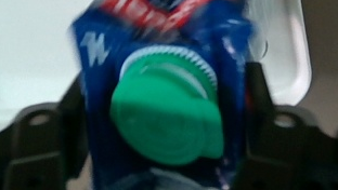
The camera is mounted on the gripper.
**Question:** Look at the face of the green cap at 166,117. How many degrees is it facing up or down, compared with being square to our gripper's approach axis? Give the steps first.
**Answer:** Normal (right, down, forward): [-0.22, 0.47, -0.85]
Fingers: [0.07, -0.47, 0.88]
Result: 1° down.

